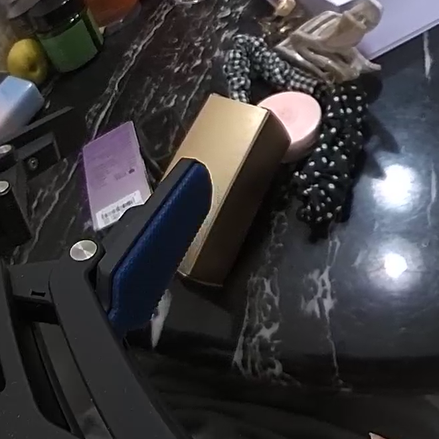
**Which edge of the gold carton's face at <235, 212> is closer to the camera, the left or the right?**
Left

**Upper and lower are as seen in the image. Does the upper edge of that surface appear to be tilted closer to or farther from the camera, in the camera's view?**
Closer

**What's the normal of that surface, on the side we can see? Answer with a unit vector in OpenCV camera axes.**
(0.74, 0.35, -0.58)

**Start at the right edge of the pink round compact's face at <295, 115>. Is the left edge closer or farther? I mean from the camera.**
Farther

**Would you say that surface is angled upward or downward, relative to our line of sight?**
Up

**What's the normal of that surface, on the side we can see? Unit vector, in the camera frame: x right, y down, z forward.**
(-0.36, -0.51, -0.78)

